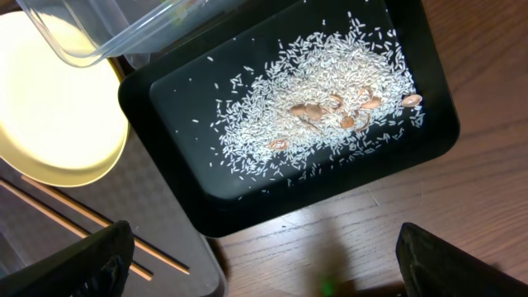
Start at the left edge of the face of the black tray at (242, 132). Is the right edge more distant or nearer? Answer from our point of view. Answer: Nearer
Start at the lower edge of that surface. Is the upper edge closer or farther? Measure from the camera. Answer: Closer
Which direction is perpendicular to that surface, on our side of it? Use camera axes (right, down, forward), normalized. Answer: x=-0.11, y=0.30, z=-0.95
